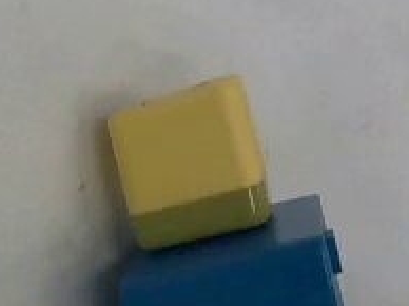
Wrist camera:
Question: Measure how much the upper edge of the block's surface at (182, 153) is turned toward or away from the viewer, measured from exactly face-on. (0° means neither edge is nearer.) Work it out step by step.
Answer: Normal (right, down, forward): [-0.11, 0.08, -0.99]
Result: Toward by 5 degrees

